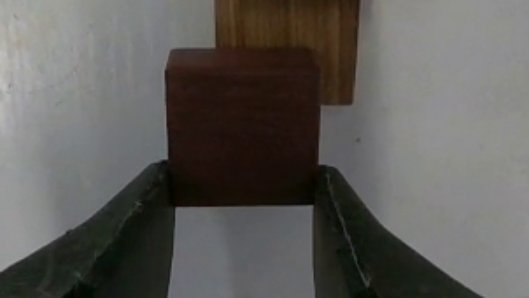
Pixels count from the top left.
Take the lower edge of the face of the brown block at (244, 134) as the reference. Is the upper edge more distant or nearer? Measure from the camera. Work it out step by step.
Normal (right, down, forward): x=0.03, y=0.39, z=-0.92
Result: nearer
